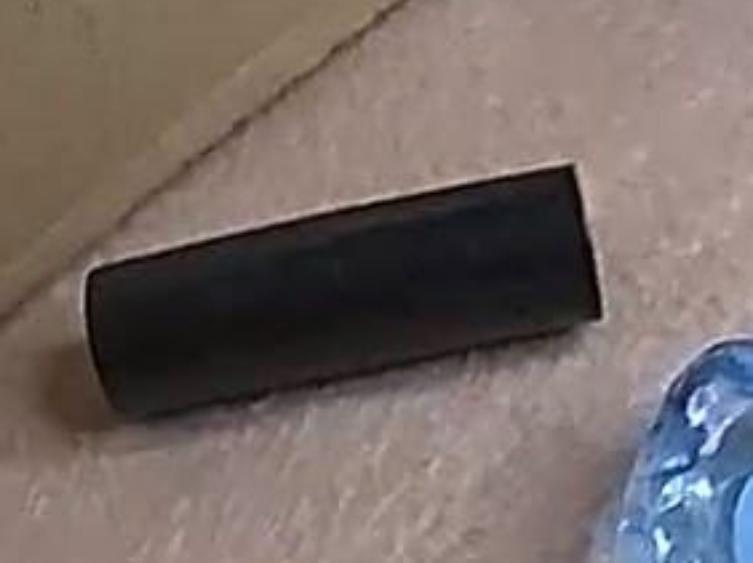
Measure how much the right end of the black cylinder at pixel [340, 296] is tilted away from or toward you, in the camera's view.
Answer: 5 degrees toward.
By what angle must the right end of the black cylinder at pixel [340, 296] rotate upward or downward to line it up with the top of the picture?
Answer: Turn it 12 degrees down.
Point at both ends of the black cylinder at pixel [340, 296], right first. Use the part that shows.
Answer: [593, 245] and [89, 353]
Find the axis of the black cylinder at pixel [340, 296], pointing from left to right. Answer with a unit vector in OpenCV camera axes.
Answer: (0.98, -0.20, -0.07)
